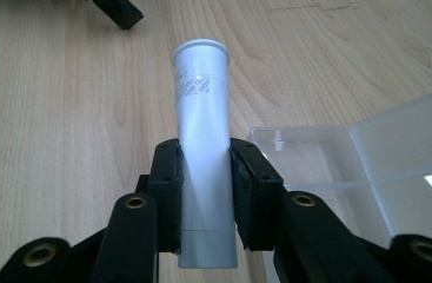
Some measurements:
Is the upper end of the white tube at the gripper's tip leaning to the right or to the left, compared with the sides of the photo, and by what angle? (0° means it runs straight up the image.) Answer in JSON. {"direction": "left", "degrees": 3}
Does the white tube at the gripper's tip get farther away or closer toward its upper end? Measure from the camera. farther away
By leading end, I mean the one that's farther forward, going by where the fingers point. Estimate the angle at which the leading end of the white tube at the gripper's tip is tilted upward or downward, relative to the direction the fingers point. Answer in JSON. {"direction": "up", "degrees": 57}
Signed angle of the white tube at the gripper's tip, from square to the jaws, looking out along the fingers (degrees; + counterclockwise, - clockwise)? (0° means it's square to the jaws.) 2
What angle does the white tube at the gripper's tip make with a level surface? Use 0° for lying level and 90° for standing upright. 13°
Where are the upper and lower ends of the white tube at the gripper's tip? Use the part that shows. <200, 39> and <210, 268>
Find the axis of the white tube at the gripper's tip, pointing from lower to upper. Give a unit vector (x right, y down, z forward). [-0.05, -0.97, 0.25]
